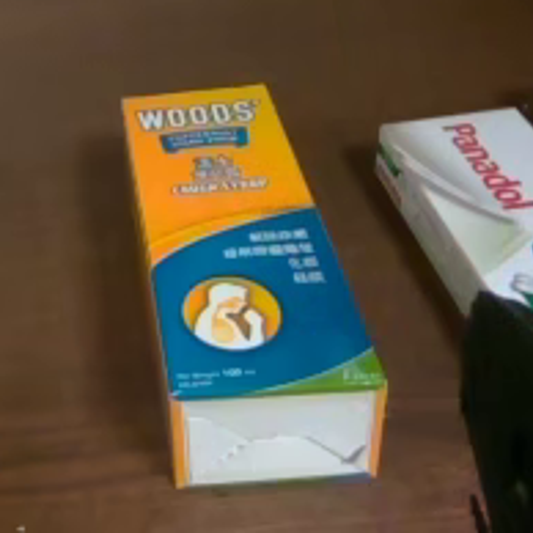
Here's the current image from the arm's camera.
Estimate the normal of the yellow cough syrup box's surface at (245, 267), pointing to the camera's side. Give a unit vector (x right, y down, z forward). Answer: (0.03, -0.71, -0.70)
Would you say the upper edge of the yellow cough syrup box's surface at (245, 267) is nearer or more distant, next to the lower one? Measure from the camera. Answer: More distant.
